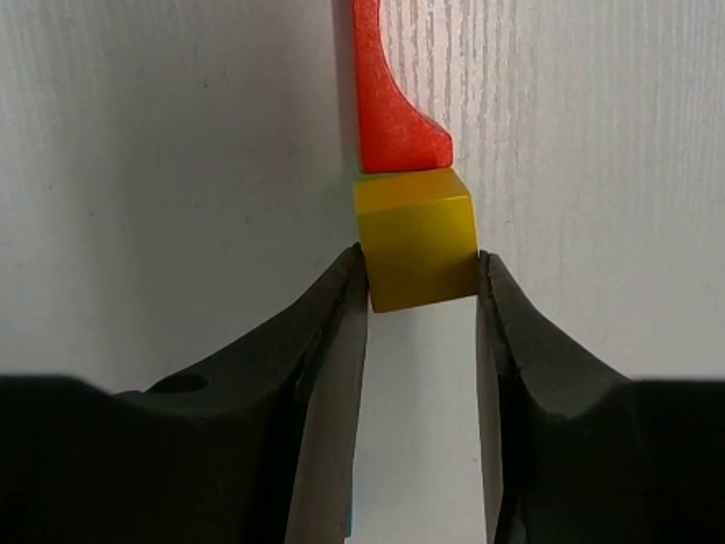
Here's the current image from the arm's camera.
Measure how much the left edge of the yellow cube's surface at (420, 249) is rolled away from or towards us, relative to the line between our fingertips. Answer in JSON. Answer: {"direction": "towards", "degrees": 9}
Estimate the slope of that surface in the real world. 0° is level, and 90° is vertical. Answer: 5 degrees
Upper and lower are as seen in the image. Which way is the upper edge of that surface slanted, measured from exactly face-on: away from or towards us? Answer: towards
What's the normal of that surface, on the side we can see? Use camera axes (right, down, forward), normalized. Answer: (0.02, 0.29, -0.96)
